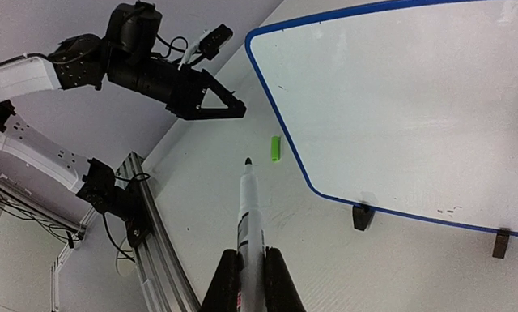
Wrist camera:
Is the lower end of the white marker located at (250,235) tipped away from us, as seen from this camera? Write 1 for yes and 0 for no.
0
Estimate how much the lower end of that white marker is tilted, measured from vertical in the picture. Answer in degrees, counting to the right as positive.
2
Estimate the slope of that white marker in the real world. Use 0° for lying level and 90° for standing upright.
14°
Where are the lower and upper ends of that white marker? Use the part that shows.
(253,311) and (248,158)
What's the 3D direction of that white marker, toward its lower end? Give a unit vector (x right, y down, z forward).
x=0.05, y=0.57, z=-0.82
